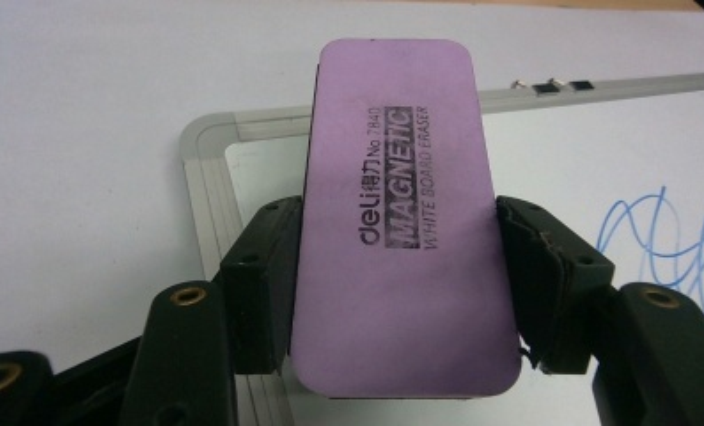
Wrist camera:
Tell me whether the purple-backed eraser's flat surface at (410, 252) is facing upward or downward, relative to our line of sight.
up
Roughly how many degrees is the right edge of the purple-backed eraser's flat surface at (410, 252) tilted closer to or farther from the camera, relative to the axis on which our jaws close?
farther by 1 degree
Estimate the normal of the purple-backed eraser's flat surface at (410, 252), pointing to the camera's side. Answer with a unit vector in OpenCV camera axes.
(0.00, -0.35, -0.94)
